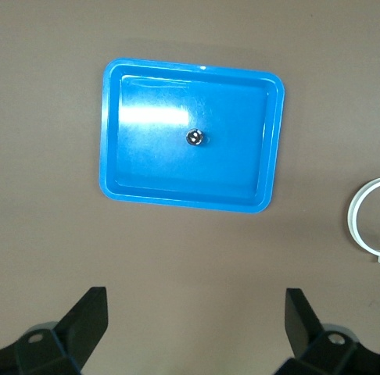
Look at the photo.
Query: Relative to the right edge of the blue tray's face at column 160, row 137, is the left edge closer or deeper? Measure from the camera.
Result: Deeper.
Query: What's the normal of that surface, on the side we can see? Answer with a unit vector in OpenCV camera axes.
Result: [-0.07, 0.16, -0.98]
